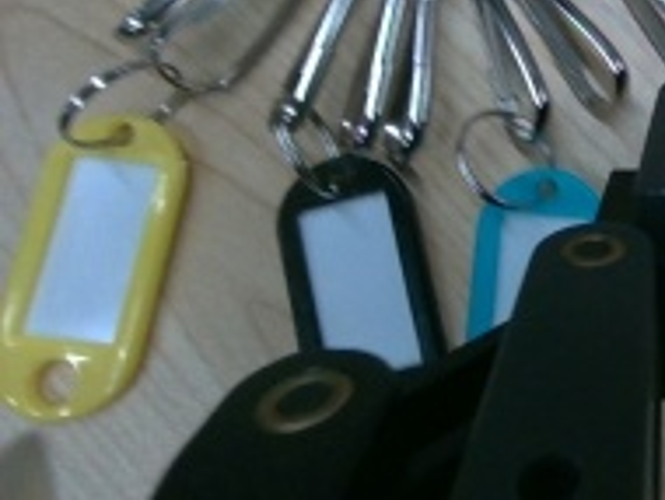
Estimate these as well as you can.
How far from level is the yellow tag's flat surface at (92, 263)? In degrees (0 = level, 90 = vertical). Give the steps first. Normal (right, down, forward): x=-0.37, y=0.02, z=-0.93
Up: x=-0.37, y=0.02, z=-0.93
Result: 0 deg.
